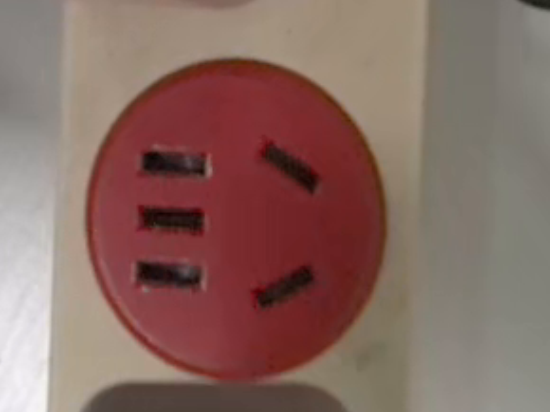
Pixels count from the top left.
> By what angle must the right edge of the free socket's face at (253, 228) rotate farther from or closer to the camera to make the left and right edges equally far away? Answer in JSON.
{"turn": "farther", "degrees": 5}
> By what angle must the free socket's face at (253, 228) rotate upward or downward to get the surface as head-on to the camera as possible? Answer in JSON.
{"turn": "up", "degrees": 8}
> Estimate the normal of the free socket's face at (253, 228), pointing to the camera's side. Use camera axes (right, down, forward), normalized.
x=-0.07, y=0.13, z=-0.99
